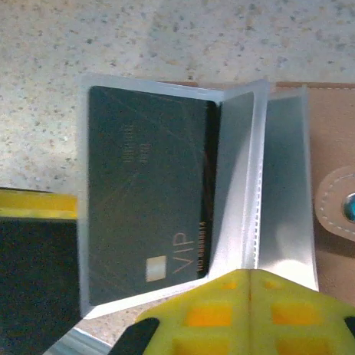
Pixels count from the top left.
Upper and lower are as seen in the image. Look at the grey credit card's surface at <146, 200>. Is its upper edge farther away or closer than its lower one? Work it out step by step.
Normal (right, down, forward): [0.37, 0.23, -0.90]
Result: closer
